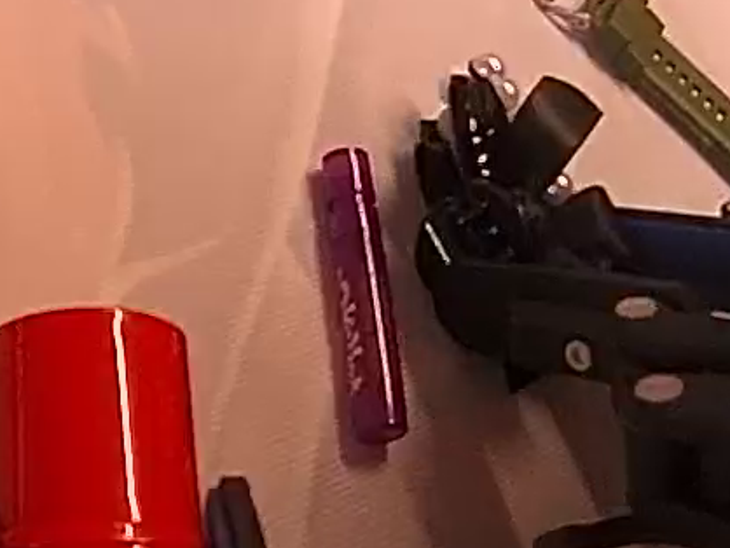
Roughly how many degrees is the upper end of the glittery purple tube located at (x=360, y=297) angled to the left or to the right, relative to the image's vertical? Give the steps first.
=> Ends: upper (x=342, y=147); lower (x=375, y=448)
Result: 6 deg to the left
